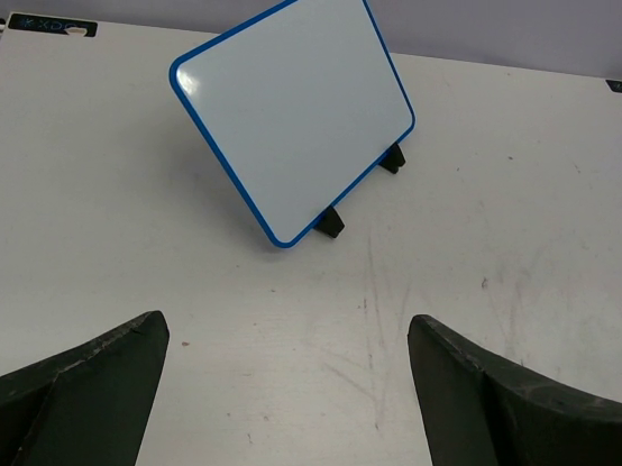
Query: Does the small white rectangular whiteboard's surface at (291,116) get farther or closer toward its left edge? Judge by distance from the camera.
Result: Closer.
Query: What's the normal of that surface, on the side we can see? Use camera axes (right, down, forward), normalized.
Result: [0.63, -0.05, -0.77]
